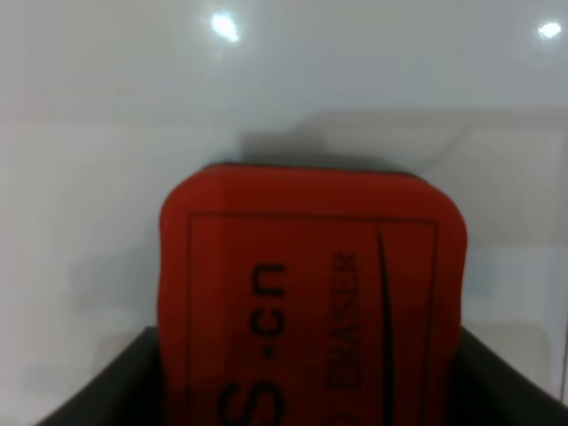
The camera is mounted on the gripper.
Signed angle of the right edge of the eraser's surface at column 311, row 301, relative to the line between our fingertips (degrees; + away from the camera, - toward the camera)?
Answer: 0
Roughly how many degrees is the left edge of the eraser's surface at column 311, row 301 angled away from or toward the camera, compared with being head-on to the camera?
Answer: Toward the camera by 4 degrees
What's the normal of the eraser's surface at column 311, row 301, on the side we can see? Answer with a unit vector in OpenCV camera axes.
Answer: x=0.02, y=0.05, z=-1.00
